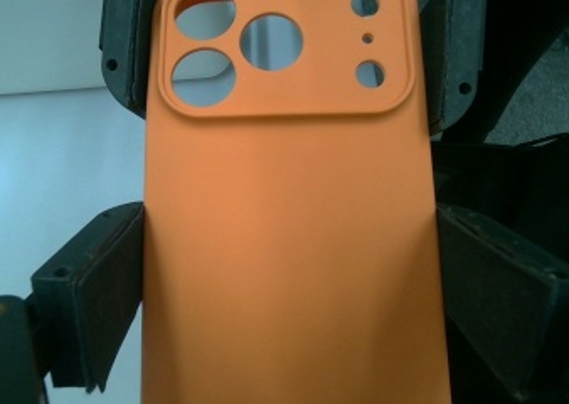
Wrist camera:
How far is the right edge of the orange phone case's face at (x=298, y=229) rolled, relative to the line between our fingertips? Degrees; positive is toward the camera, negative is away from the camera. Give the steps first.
Normal (right, down, forward): x=0.08, y=-0.18, z=-0.98
Line between the fingertips: x=0.99, y=0.00, z=0.10
Result: 1

